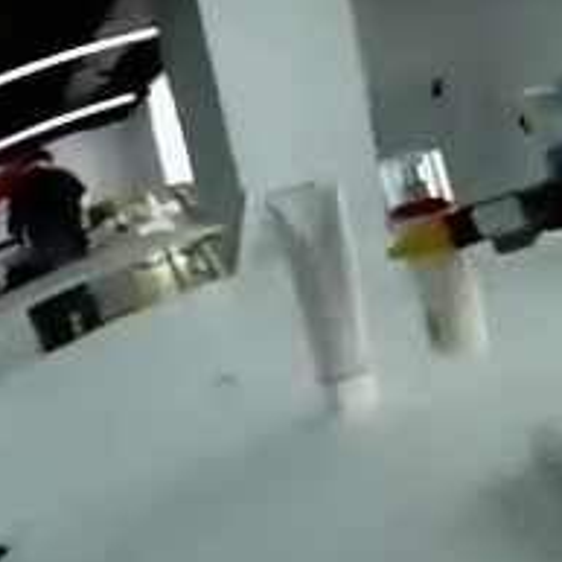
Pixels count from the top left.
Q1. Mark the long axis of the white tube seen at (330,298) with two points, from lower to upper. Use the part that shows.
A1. (356,414) and (303,184)

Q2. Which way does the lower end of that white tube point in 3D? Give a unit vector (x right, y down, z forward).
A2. x=0.25, y=0.95, z=0.18

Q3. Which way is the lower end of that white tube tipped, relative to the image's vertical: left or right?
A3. right

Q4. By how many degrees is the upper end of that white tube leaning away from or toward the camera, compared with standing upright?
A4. 1° away from the camera

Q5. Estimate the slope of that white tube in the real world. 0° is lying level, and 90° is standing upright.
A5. 88°

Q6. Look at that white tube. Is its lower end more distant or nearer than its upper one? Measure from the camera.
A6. more distant

